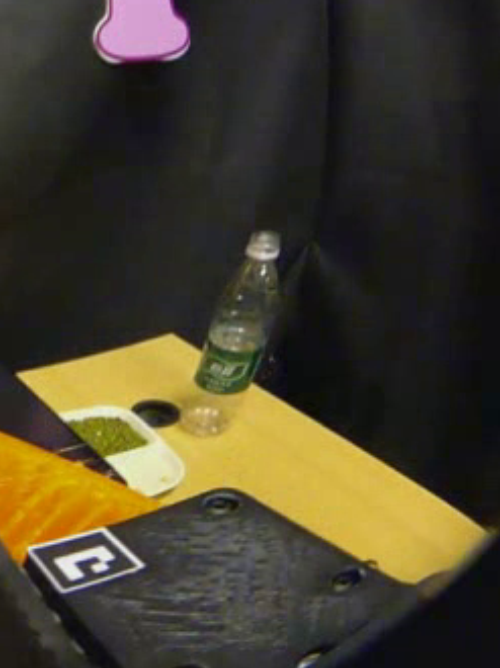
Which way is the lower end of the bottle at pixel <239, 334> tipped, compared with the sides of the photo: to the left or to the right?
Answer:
Left.
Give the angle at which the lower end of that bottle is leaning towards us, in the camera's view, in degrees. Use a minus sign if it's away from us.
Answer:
-22
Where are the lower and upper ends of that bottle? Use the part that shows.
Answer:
<203, 436> and <264, 230>
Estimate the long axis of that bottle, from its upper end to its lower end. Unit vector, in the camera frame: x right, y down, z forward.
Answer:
[-0.21, 0.91, 0.36]
